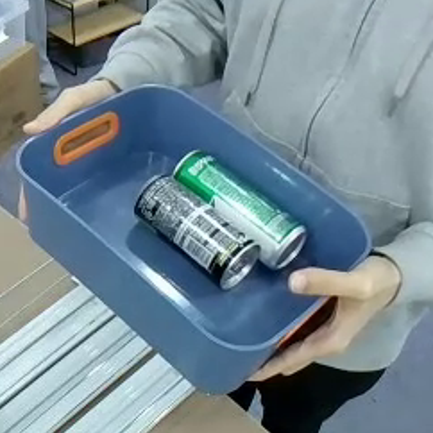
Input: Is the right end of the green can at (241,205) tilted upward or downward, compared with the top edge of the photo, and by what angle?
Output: 39 deg down
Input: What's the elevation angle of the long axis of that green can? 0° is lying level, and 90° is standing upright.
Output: 3 deg
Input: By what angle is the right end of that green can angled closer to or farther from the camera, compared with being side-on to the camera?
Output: 21 deg closer
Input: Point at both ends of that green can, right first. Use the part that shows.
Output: (298,253) and (182,159)
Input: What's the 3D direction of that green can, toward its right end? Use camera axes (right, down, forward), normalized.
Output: [0.71, 0.60, -0.37]
